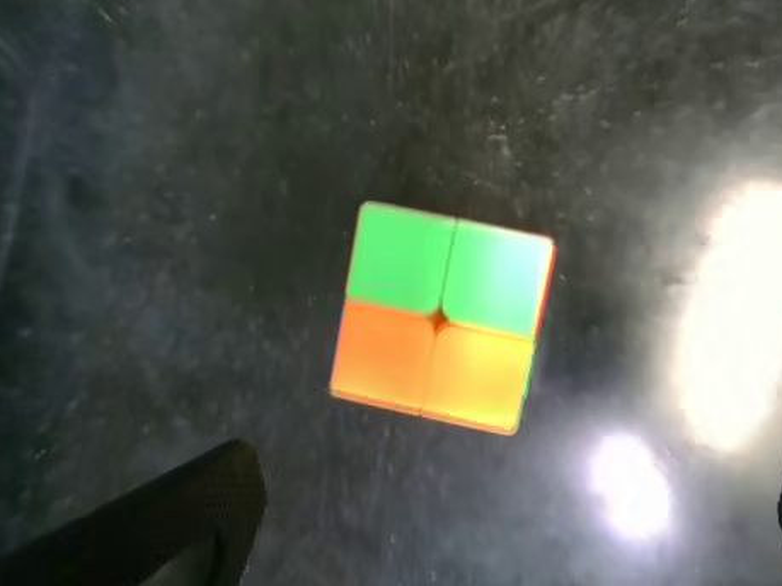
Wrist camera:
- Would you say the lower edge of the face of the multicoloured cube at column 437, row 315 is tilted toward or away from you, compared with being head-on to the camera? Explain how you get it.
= Normal (right, down, forward): [-0.28, 0.13, -0.95]
Result: Away from me.
